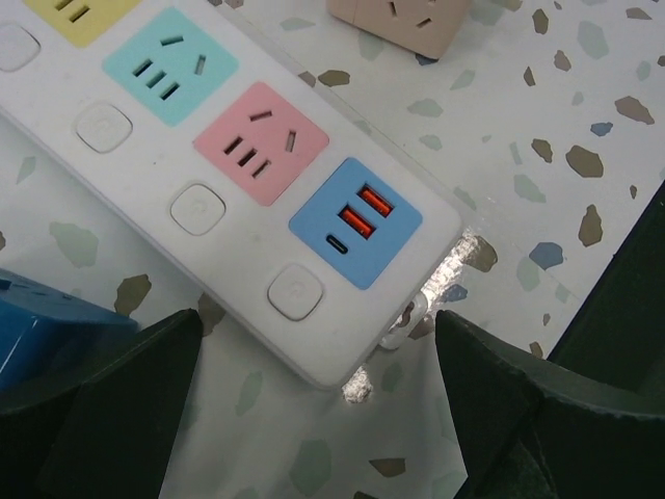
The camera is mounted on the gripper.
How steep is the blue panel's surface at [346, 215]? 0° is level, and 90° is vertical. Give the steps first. Normal (right, down, forward): (0.10, -0.21, -0.97)
Up: (0.10, -0.20, -0.98)
Result: 1°
